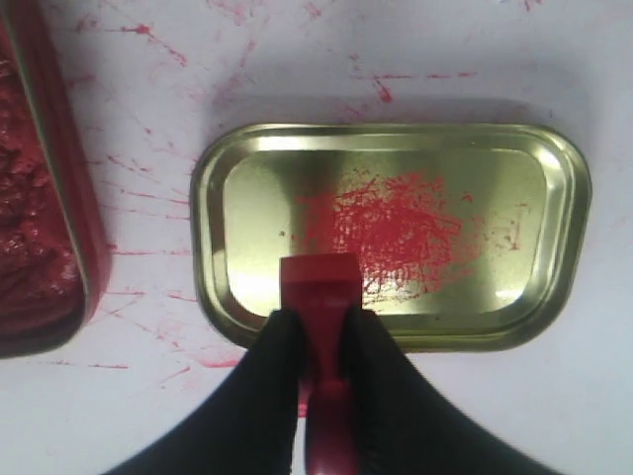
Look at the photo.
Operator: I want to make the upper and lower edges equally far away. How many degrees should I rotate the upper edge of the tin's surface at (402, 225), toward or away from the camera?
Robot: Turn it 21 degrees away from the camera
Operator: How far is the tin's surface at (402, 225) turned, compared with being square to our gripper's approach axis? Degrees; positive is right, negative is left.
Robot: 3
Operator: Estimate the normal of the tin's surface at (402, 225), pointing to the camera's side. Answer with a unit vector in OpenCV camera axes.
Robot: (0.05, 0.37, -0.93)
